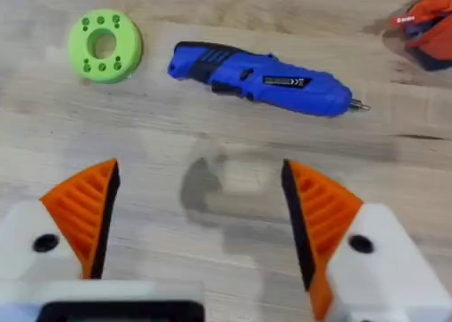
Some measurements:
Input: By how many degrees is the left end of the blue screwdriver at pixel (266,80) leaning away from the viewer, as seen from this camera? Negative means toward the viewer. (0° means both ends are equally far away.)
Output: 1
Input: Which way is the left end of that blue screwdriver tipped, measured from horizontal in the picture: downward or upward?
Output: upward
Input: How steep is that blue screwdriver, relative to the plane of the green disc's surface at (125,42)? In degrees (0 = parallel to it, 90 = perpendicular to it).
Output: 1 deg
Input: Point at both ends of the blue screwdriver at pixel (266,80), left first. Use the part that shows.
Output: (171,53) and (368,110)
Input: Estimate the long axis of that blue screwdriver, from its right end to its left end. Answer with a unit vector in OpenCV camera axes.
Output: x=-0.95, y=-0.31, z=0.05
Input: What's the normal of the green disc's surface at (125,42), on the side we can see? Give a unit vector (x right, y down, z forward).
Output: x=-0.04, y=0.00, z=-1.00
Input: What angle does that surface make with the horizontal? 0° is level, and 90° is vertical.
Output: 1 deg
